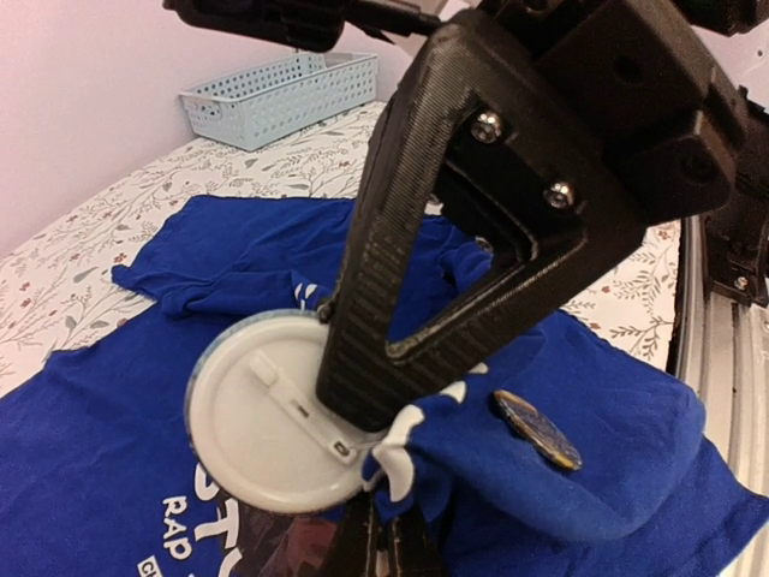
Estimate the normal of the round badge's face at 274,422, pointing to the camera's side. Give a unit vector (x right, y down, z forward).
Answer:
(0.27, -0.08, -0.96)
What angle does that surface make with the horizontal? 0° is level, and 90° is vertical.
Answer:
47 degrees.
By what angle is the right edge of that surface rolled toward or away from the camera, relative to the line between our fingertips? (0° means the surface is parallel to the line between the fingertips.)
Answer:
Away by 16 degrees.
